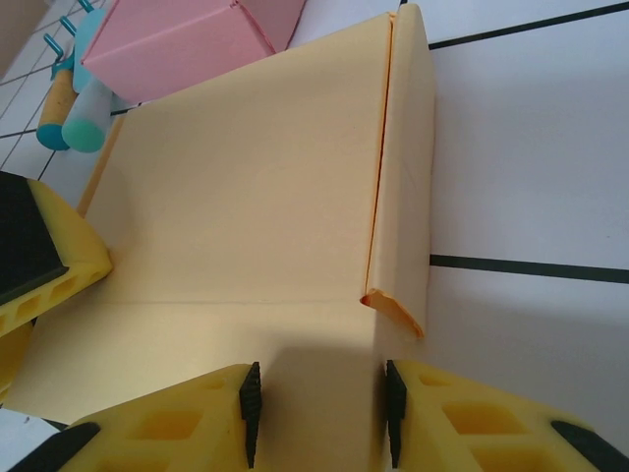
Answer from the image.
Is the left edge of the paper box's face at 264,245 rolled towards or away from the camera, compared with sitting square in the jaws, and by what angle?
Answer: away from the camera by 28°
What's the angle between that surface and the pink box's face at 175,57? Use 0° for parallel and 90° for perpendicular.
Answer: 85°
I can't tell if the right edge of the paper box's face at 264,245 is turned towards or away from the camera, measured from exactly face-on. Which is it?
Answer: towards the camera
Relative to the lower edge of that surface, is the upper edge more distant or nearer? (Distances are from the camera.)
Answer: more distant
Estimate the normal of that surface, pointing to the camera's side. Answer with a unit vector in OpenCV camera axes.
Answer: (-0.48, -0.41, -0.78)
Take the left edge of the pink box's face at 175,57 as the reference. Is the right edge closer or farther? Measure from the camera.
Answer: closer
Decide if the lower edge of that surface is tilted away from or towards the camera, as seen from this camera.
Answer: away from the camera
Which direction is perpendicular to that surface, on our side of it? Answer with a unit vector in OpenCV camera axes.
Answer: (-0.30, 0.88, -0.38)
